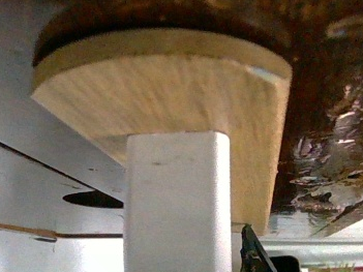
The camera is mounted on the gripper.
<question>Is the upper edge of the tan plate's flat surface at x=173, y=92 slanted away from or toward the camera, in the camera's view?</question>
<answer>toward the camera</answer>
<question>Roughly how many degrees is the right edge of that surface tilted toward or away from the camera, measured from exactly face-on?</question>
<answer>2 deg toward the camera</answer>
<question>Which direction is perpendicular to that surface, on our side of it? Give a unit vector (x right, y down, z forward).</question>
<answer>[-0.01, 0.92, -0.40]</answer>
